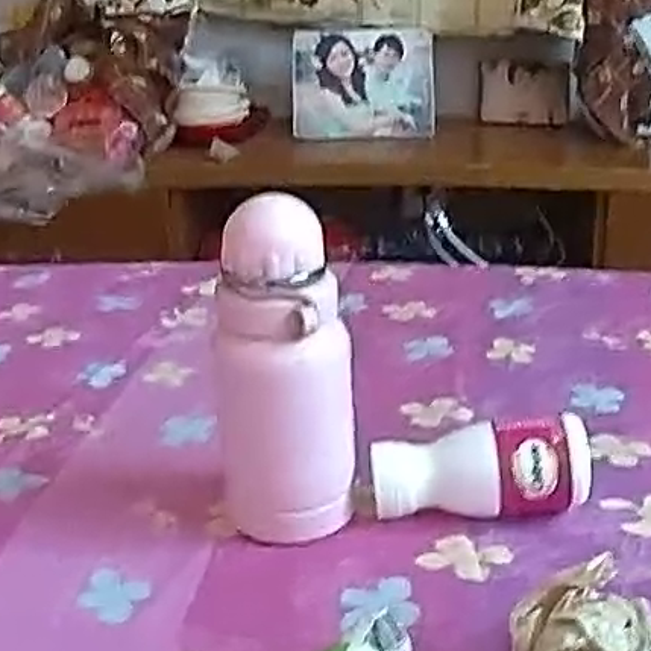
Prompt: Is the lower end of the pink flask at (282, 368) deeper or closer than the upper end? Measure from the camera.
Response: Deeper.

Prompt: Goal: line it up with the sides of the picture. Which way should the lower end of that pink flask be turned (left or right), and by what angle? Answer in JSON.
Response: {"turn": "left", "degrees": 1}

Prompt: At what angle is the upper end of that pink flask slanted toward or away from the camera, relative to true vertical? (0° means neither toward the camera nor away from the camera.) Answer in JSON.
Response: {"direction": "away", "degrees": 6}

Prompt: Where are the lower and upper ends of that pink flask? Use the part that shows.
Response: (288, 543) and (279, 193)

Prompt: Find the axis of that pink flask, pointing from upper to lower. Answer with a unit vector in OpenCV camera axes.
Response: x=0.01, y=0.96, z=0.29

